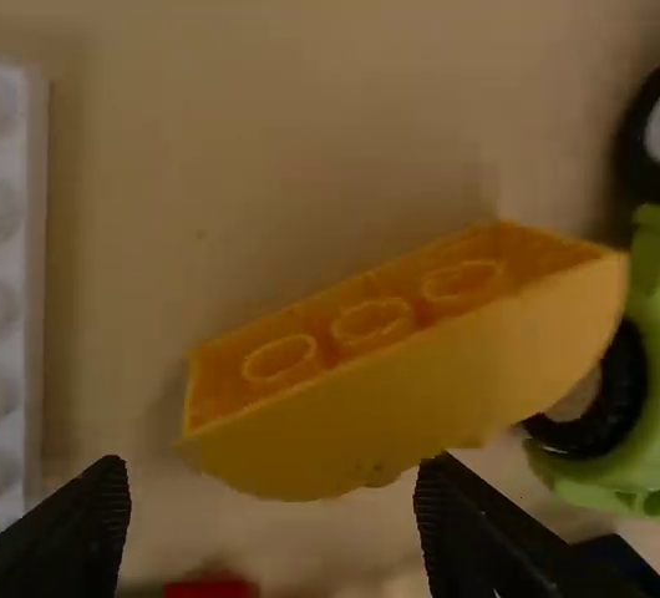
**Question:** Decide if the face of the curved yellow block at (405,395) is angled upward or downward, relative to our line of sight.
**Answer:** Down

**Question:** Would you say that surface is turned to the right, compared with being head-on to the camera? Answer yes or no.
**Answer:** Yes

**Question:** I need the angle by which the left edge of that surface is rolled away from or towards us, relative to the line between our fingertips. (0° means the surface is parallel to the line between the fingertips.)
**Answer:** 3° towards

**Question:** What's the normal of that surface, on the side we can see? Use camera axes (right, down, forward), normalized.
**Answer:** (0.16, 0.34, -0.93)

